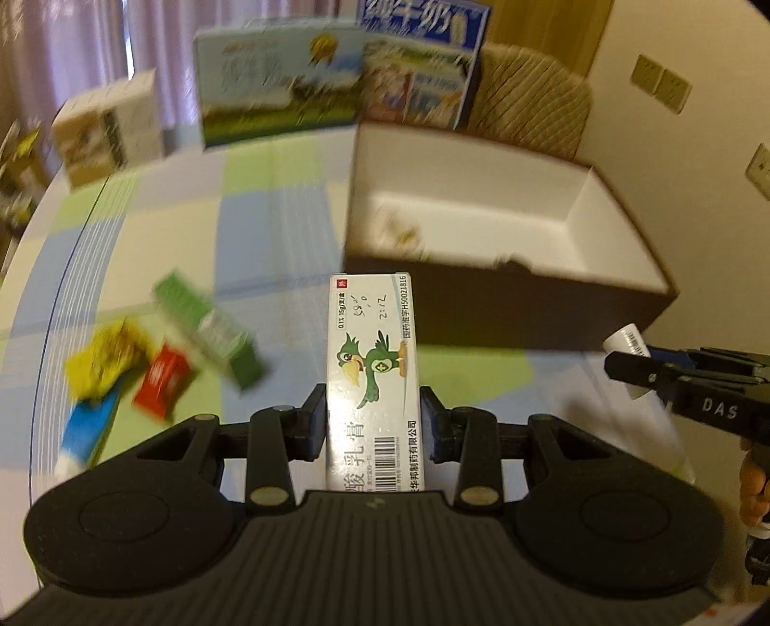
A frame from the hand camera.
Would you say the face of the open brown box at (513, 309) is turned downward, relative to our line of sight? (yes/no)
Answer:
yes
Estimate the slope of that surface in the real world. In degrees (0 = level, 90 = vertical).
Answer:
90 degrees
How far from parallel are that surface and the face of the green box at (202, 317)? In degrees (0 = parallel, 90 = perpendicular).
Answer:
89 degrees
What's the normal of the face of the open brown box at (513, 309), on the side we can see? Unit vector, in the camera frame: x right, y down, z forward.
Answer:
[0.01, 0.81, -0.59]
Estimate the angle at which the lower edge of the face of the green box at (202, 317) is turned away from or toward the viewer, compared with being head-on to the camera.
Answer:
toward by 38 degrees
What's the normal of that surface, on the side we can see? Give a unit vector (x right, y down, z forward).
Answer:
[0.13, -0.61, -0.79]
